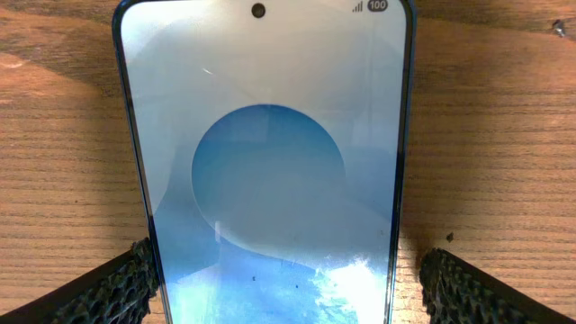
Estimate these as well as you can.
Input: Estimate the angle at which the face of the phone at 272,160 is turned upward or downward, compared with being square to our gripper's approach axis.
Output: 10 deg upward
